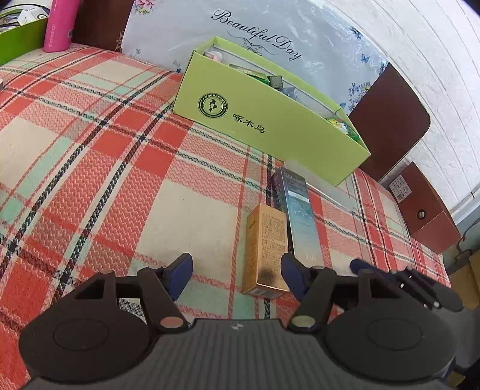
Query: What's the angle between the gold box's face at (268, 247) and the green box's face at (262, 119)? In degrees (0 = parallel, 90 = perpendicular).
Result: 88 degrees
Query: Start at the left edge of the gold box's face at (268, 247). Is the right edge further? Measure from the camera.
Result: Yes
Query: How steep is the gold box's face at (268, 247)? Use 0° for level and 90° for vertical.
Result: 1 degree
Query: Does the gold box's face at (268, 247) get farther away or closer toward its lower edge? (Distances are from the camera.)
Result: Closer
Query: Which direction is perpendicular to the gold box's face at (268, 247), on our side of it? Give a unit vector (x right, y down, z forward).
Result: x=0.44, y=-0.59, z=-0.67
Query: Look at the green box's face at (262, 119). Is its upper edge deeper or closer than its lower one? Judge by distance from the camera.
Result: Closer
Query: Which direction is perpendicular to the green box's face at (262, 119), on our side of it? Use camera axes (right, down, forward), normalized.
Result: x=-0.08, y=0.75, z=-0.66
